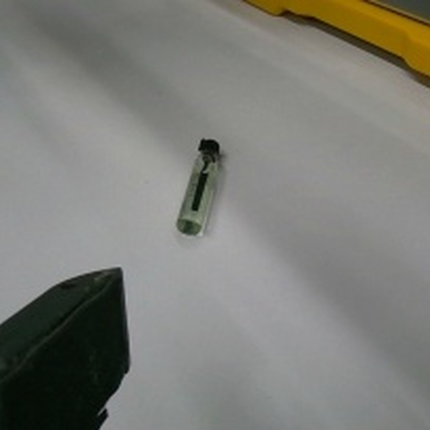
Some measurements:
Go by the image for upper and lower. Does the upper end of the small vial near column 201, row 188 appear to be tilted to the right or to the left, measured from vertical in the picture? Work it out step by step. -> Ends: upper column 213, row 140; lower column 188, row 235
Result: Right
